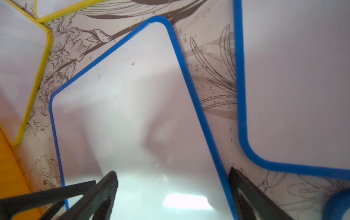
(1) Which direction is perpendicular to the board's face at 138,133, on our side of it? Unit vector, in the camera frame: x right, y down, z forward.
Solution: x=-0.35, y=-0.01, z=-0.94
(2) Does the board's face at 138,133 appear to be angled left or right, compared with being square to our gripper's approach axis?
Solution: Left
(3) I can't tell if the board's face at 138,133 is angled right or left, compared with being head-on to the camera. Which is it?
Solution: Left
